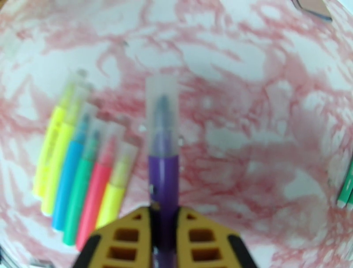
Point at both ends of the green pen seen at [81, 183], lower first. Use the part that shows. [67, 245] and [101, 120]
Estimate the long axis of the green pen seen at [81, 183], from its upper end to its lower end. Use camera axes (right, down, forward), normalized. [-0.32, 0.94, -0.13]
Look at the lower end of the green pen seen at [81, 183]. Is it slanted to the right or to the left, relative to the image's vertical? to the left
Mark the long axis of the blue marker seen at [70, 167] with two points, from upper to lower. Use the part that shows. [91, 104] and [57, 230]
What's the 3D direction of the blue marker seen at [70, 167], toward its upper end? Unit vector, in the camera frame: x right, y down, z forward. [0.30, -0.94, 0.14]
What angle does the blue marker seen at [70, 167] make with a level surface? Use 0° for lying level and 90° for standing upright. 3 degrees
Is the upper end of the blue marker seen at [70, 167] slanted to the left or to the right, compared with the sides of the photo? to the right
